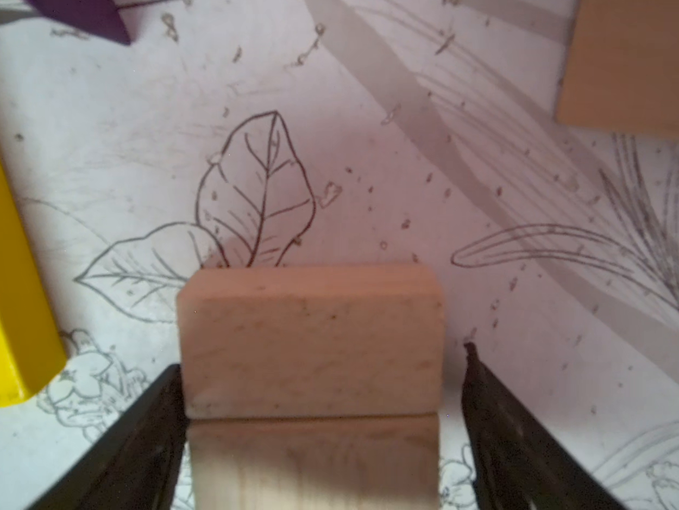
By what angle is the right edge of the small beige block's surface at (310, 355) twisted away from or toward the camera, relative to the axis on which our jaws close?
0 degrees

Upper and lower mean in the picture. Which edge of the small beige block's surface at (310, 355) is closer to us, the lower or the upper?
the upper edge

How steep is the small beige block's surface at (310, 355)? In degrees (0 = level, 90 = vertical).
2 degrees

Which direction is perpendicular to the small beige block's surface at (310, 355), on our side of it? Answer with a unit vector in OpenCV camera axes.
[0.04, 0.32, -0.94]

